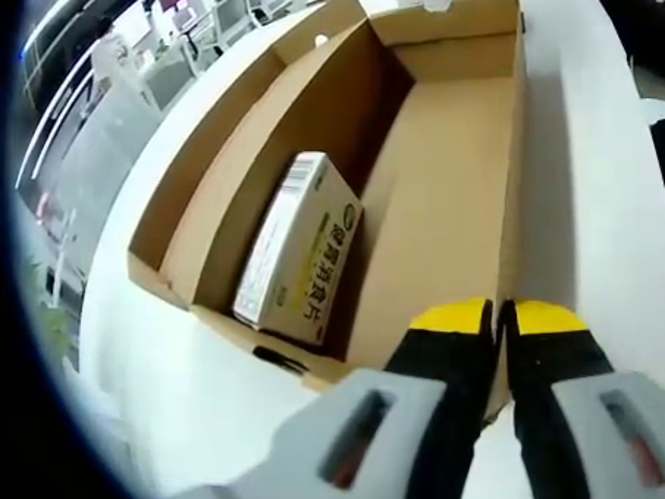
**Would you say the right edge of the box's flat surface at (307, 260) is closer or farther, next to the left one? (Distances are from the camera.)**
farther

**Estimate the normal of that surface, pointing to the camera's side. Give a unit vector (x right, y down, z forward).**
[0.78, 0.12, -0.61]

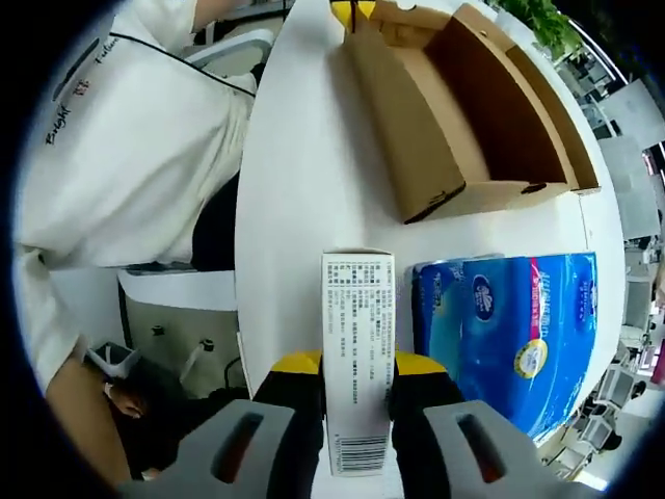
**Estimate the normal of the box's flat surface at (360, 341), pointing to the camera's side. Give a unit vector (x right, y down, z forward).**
[-0.01, -0.13, -0.99]

